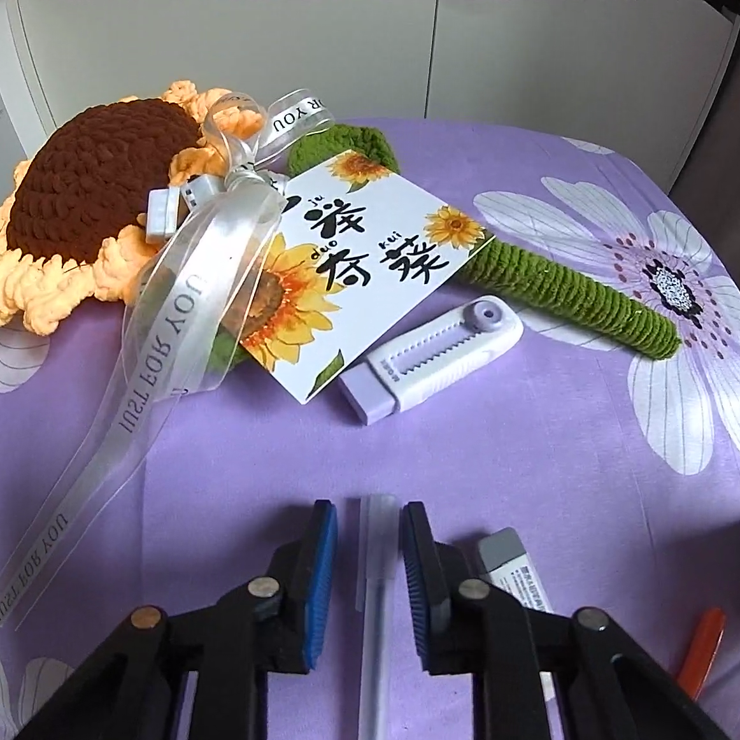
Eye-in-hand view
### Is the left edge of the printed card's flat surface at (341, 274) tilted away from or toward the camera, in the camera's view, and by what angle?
0 degrees

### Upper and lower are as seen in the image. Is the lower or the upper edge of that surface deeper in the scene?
the upper edge

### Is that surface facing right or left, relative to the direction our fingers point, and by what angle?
right by 4 degrees

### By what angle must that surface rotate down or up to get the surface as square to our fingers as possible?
turn it down by 33 degrees

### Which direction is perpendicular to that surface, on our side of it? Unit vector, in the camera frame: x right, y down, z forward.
(0.07, -0.42, -0.91)

